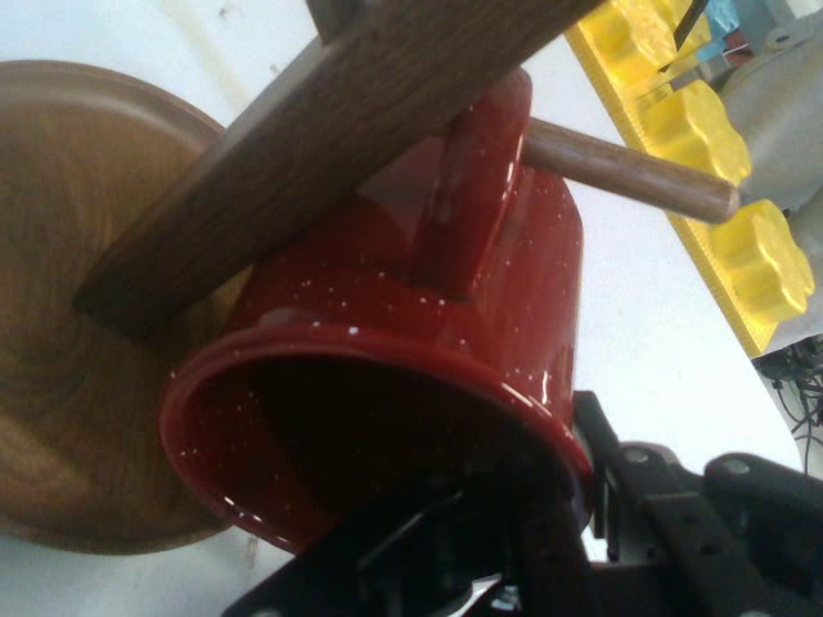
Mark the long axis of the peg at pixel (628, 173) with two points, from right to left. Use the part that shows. (739, 209) and (524, 139)
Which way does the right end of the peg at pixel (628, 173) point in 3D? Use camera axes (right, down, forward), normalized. x=0.95, y=0.32, z=-0.01
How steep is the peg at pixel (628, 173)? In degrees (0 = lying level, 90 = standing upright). 33°
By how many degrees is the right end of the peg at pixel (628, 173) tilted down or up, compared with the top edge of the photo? down by 18°
